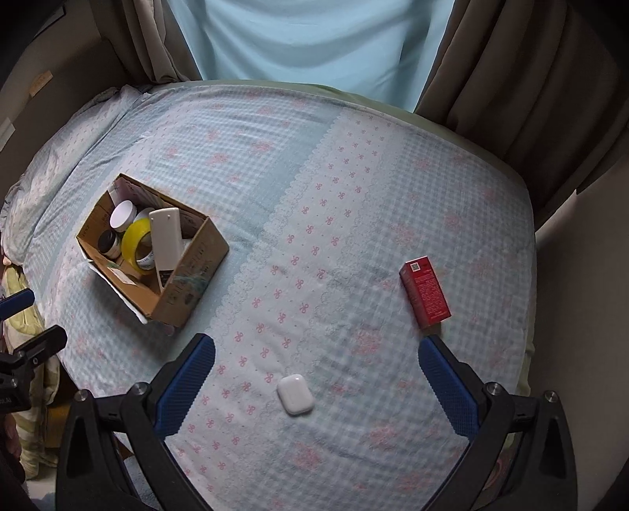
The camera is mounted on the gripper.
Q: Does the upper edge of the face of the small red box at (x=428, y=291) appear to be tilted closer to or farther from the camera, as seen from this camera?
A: Farther.
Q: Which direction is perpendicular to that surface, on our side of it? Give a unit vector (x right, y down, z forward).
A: [-0.09, -0.42, -0.90]
